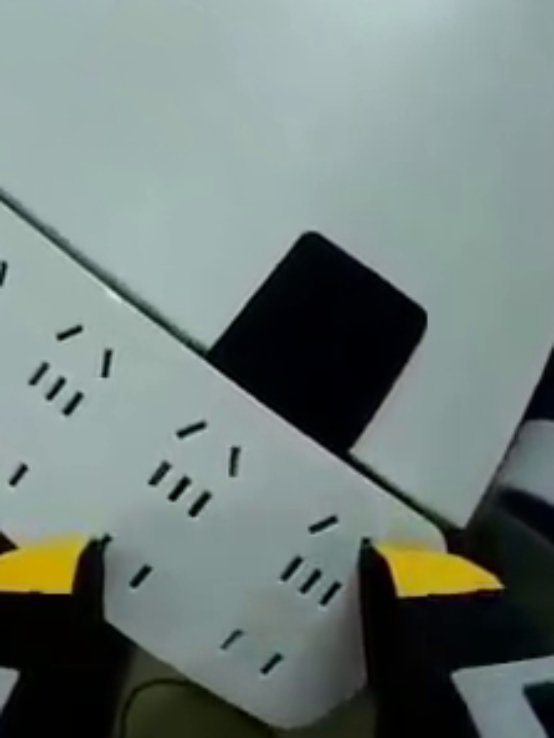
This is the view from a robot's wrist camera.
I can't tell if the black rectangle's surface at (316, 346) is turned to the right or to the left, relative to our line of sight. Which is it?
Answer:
To the right.
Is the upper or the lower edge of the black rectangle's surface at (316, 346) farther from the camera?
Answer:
The upper edge.
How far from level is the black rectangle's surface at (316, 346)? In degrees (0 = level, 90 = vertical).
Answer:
1 deg.
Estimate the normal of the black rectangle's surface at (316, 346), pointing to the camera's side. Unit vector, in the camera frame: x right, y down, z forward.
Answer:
(0.16, -0.22, -0.96)
